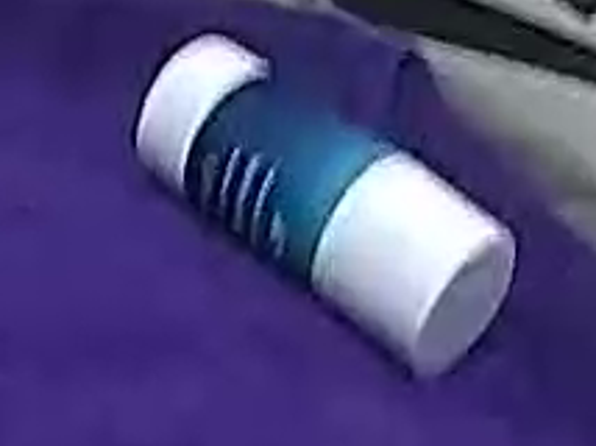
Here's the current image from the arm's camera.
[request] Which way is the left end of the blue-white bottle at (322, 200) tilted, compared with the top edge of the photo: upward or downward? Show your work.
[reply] Ends: left (147, 84); right (489, 326)
Result: Upward.
